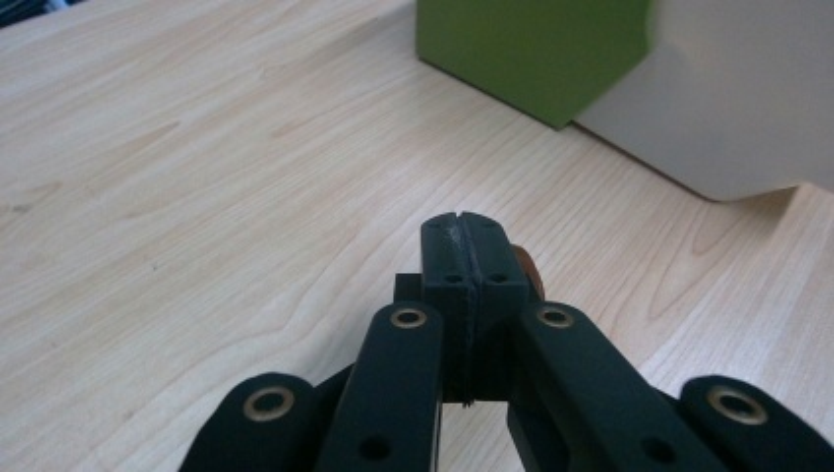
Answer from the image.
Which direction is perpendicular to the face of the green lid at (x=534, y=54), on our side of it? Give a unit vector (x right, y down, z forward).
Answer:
x=-0.65, y=0.61, z=-0.46
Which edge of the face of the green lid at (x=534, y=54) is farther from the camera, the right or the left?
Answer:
left
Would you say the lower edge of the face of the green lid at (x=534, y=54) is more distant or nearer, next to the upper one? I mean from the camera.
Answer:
more distant
